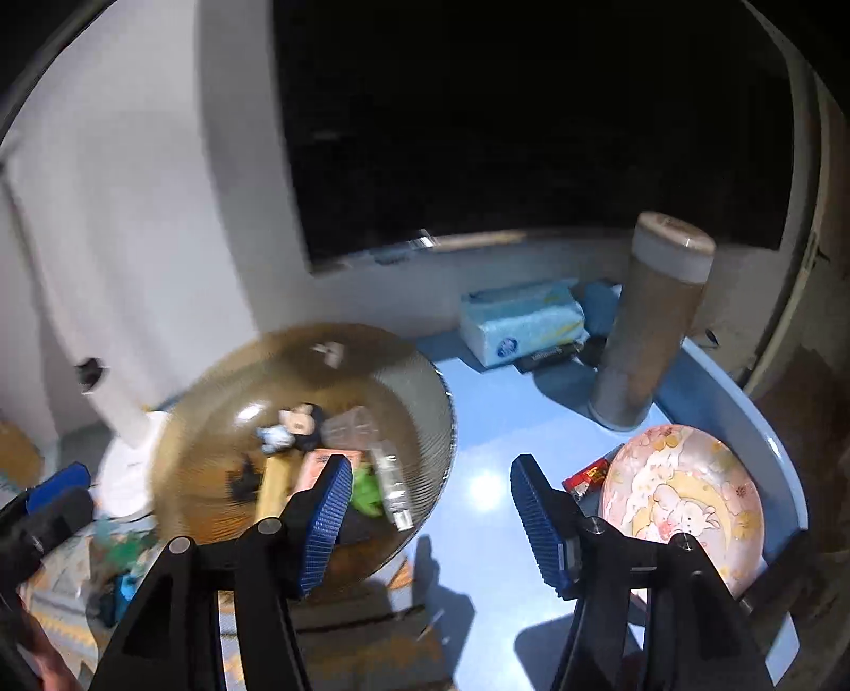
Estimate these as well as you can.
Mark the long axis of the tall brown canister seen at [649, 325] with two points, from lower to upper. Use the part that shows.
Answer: [610, 429] and [674, 217]
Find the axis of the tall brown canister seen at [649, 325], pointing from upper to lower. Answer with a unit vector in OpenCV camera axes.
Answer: [0.12, 0.79, 0.60]
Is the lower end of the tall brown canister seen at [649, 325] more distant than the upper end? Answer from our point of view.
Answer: yes
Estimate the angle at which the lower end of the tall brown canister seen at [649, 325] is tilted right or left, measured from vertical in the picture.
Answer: 17° left
